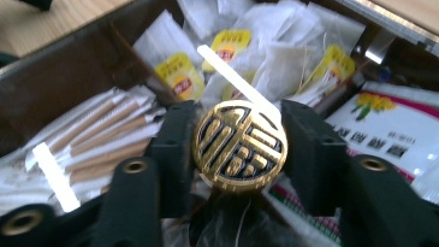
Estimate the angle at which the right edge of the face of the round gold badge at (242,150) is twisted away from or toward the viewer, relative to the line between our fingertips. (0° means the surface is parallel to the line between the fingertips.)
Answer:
Toward the viewer by 6 deg.
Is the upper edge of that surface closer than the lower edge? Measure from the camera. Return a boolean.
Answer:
False
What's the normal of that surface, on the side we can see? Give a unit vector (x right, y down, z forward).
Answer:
[-0.07, -0.42, -0.91]
